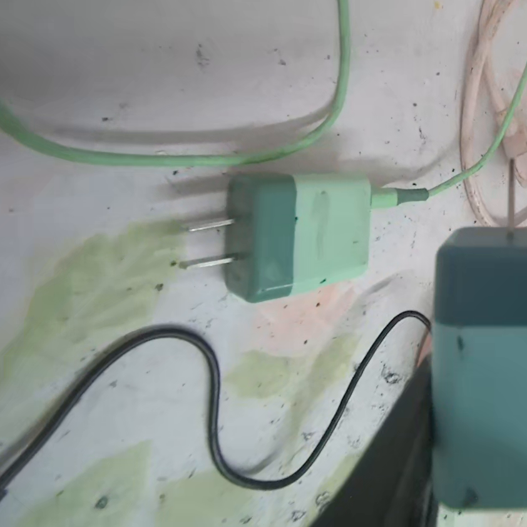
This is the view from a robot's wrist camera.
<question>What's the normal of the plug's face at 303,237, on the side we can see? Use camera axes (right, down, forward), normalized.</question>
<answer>(0.40, 0.20, -0.89)</answer>
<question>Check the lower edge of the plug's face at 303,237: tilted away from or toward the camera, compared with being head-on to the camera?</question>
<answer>Away from the camera.</answer>
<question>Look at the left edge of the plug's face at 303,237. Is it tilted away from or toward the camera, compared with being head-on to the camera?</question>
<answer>Toward the camera.</answer>
